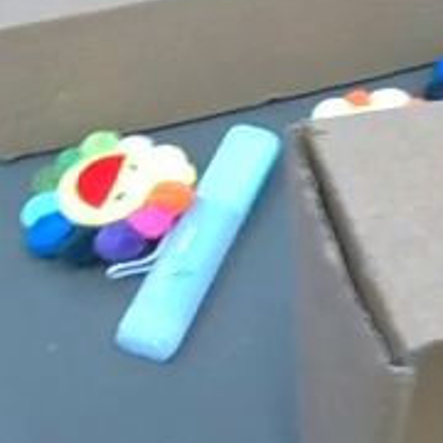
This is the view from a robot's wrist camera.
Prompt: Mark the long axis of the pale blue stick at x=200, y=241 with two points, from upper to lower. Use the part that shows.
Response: x=261, y=125 and x=139, y=357

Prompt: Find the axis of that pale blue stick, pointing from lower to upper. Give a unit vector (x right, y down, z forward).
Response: x=0.38, y=-0.72, z=0.58

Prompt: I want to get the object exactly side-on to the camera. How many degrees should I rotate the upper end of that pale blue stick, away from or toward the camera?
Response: turn it toward the camera by 34 deg

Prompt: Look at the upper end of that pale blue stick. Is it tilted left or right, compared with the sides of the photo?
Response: right

